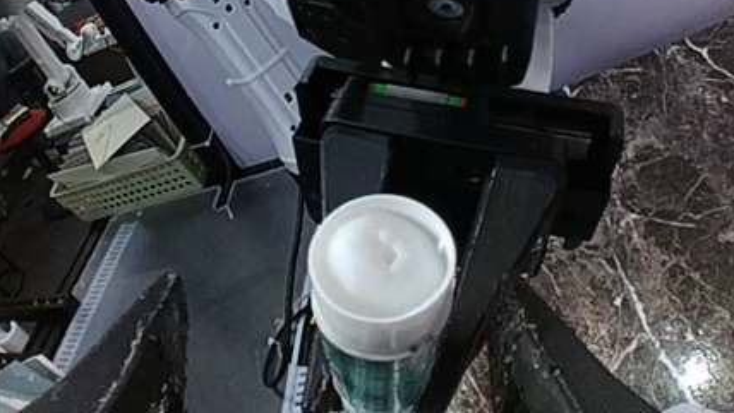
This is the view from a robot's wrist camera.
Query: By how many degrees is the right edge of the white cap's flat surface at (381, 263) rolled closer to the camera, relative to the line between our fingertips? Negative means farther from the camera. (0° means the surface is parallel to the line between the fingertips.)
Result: 7
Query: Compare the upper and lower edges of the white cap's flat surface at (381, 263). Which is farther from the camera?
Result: Upper.
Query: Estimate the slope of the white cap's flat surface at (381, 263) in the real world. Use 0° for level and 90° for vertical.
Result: 32°.
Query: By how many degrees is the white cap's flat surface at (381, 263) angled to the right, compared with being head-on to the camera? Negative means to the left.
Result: -4
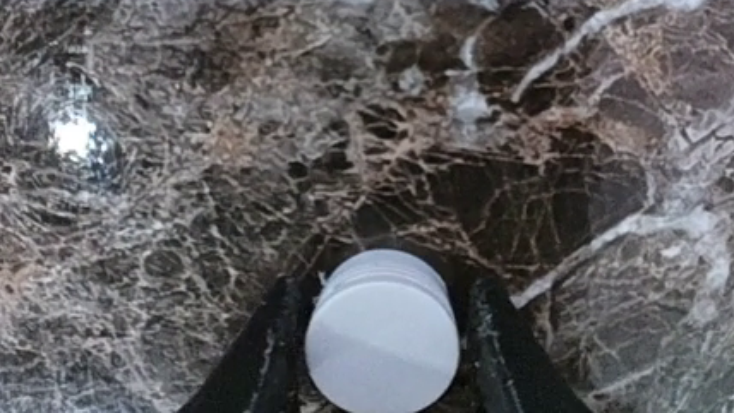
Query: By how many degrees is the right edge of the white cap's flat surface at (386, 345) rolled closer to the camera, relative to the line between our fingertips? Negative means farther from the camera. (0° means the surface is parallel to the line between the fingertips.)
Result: 2
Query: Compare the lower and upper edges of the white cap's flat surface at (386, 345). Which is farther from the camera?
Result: Lower.
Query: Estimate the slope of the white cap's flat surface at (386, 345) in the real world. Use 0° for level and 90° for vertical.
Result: 1°.
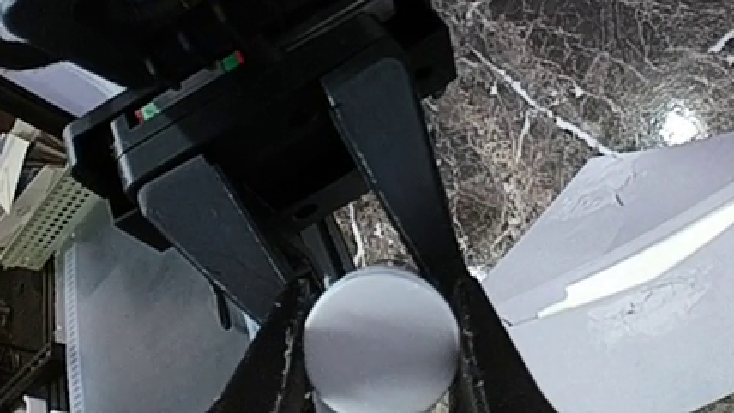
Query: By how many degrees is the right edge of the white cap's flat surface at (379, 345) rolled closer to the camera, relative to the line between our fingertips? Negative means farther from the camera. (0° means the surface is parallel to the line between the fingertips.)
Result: 2
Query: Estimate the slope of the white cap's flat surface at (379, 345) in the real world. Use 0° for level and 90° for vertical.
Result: 41°.
